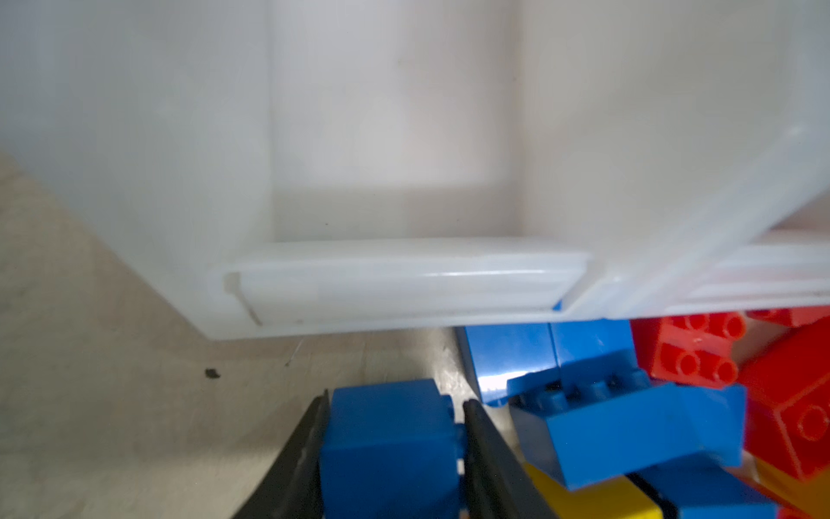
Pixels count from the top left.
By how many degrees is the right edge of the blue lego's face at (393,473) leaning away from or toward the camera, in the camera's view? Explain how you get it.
Normal (right, down, forward): x=0.09, y=0.00, z=-1.00
Result: 1 degree away from the camera
